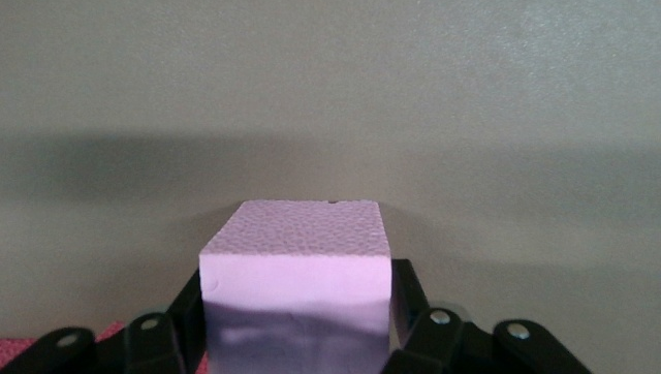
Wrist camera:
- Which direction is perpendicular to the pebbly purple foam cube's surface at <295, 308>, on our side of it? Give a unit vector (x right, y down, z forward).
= (-0.04, 0.27, -0.96)
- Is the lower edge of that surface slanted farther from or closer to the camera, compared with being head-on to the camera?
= farther from the camera
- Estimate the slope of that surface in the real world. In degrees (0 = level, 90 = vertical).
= 3°
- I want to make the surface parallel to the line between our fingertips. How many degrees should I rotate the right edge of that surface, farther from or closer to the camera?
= turn it 3° farther from the camera
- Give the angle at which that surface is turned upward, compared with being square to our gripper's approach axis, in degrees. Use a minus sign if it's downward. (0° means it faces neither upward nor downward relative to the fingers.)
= 0
